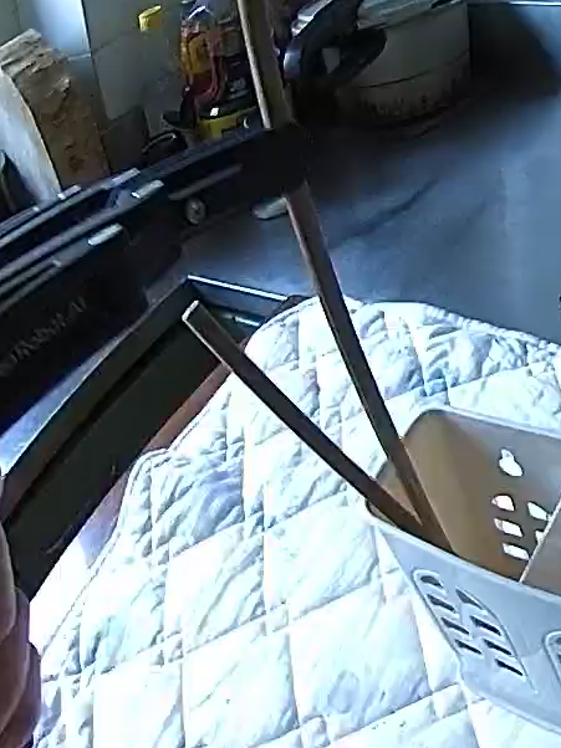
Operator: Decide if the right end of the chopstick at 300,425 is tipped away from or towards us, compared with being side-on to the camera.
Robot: away from us
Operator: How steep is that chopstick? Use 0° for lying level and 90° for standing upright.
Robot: 65°
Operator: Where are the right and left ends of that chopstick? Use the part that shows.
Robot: 420,535 and 188,308
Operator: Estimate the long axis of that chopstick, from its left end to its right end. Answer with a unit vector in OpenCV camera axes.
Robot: [0.69, 0.65, 0.32]
